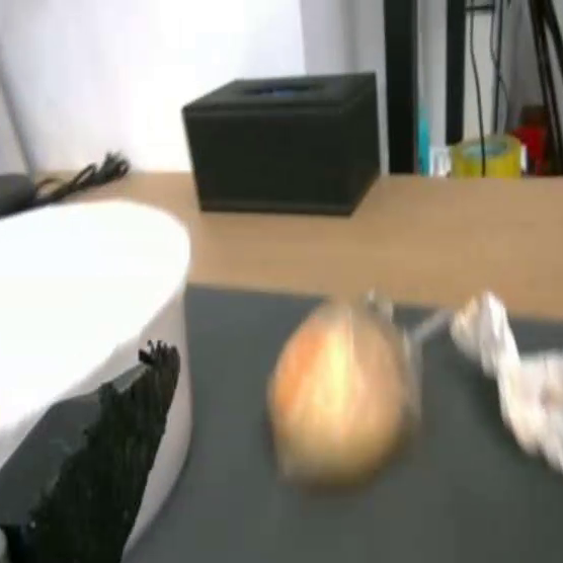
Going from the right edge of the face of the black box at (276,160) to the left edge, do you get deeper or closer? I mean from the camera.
Deeper.
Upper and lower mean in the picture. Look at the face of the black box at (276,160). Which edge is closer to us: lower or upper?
The upper edge.
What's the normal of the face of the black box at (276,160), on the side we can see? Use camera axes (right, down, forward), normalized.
x=-0.42, y=0.43, z=-0.80
